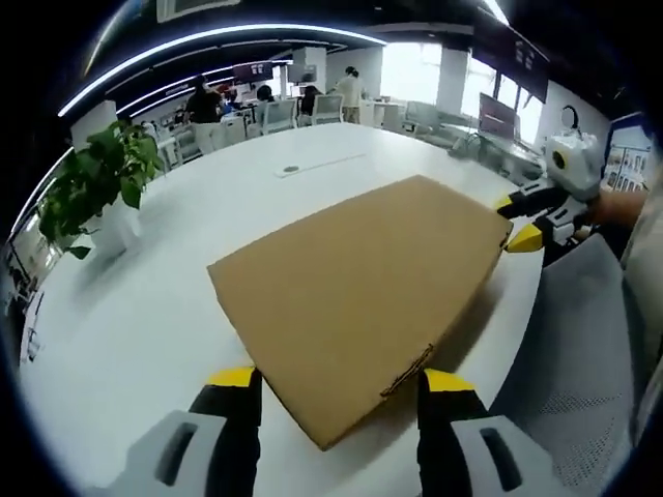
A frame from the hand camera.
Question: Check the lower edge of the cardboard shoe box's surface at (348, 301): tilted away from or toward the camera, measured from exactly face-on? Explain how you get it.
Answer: Normal (right, down, forward): [-0.02, -0.75, -0.66]
Result: toward

